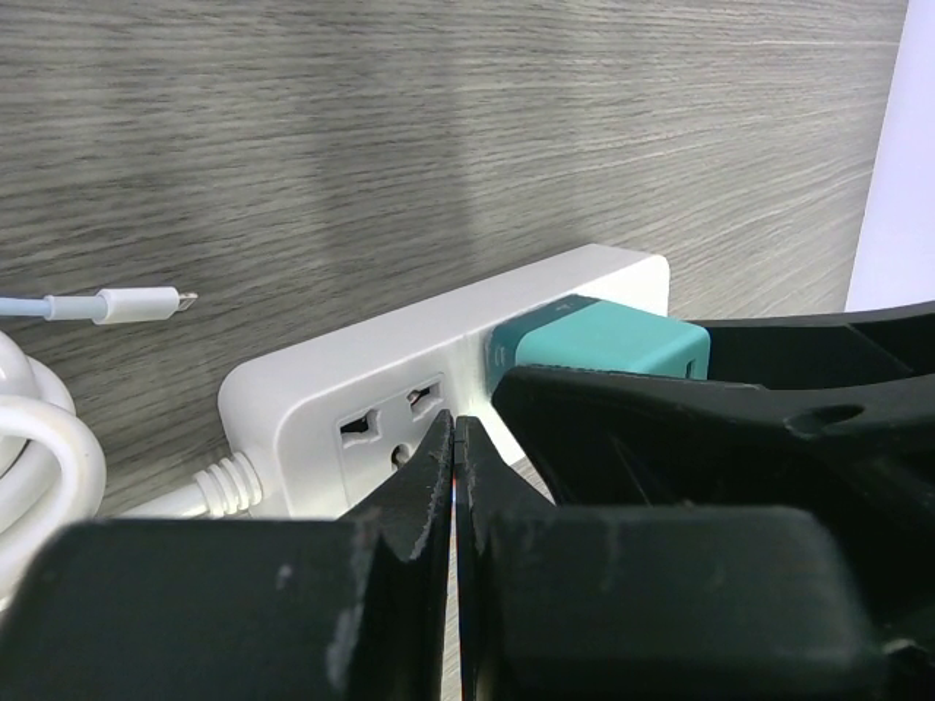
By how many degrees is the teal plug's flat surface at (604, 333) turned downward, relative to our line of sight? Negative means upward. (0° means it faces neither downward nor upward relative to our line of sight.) -64
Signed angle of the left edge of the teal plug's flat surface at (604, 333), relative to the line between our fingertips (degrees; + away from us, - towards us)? 3
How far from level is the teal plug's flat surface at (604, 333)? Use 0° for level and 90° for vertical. 86 degrees.
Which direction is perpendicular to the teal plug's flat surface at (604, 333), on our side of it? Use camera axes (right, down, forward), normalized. x=-0.05, y=-0.88, z=-0.46
